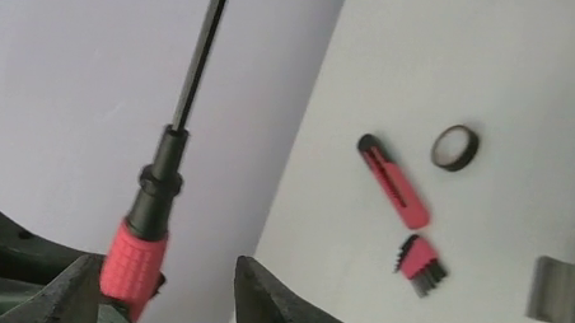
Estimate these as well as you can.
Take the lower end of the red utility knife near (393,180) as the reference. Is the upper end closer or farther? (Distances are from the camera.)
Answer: Farther
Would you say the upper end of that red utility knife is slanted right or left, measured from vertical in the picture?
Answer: Left
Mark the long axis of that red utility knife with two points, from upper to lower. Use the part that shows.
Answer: (363,135) and (423,227)
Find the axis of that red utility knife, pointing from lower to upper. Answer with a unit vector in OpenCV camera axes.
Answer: (-0.22, -0.56, 0.80)
